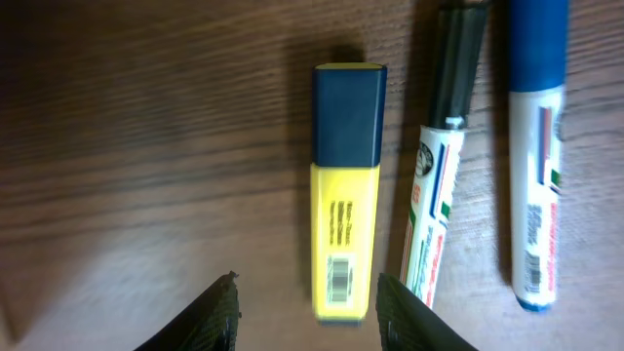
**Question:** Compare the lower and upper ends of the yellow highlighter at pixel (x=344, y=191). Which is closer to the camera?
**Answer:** upper

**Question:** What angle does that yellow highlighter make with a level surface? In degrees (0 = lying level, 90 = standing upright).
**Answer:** 1°

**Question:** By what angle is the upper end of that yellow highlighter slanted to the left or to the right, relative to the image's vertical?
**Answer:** right by 2°

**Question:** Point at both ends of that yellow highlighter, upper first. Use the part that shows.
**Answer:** (x=349, y=63) and (x=339, y=323)

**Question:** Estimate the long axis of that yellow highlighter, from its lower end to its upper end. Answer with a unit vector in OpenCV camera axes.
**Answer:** (-0.01, -0.91, -0.42)

